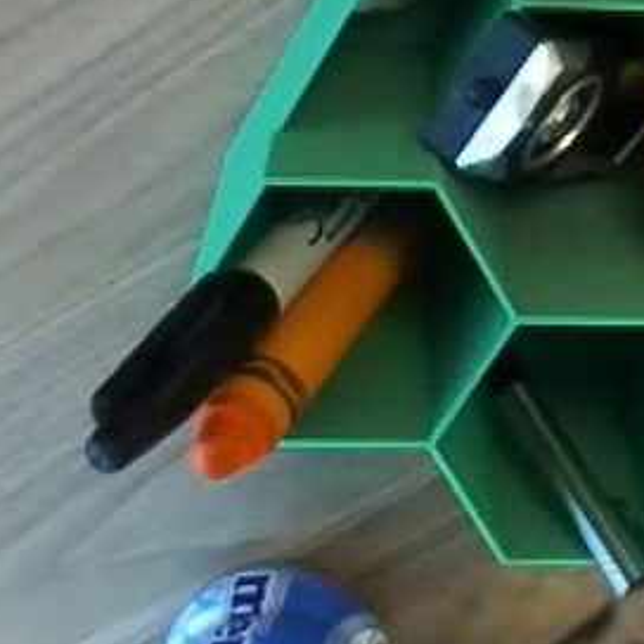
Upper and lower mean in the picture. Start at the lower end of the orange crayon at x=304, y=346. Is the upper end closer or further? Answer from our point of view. further
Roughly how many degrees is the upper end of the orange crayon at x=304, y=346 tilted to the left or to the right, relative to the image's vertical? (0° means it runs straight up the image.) to the right by 38 deg
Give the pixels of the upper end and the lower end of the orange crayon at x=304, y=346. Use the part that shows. x=404, y=218 and x=202, y=476
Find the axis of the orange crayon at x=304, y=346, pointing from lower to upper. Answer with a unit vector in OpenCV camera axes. (0.50, -0.64, 0.58)
